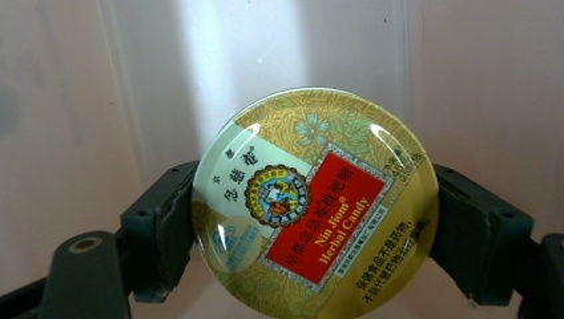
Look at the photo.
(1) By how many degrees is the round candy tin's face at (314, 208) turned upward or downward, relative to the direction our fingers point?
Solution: 8° upward
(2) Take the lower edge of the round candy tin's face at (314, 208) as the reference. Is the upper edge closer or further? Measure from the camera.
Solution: closer
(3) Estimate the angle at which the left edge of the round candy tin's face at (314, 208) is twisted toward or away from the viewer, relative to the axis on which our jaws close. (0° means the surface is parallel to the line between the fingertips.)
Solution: 2° away from the viewer
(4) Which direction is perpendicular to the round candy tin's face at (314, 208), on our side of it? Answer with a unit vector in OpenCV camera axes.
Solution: x=-0.02, y=0.17, z=-0.99
